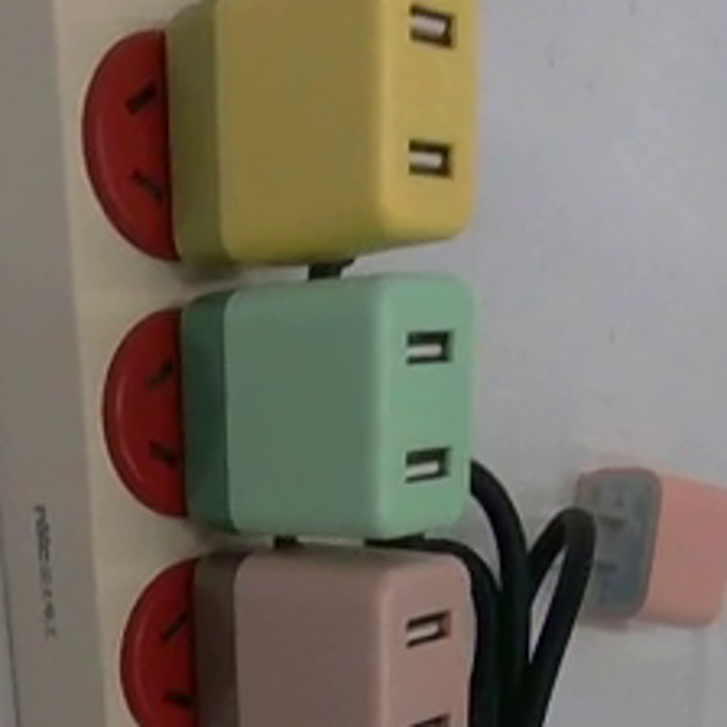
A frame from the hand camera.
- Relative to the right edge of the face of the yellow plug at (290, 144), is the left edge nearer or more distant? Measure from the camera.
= More distant
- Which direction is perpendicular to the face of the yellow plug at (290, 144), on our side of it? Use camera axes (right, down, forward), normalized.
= [-0.52, 0.03, -0.85]
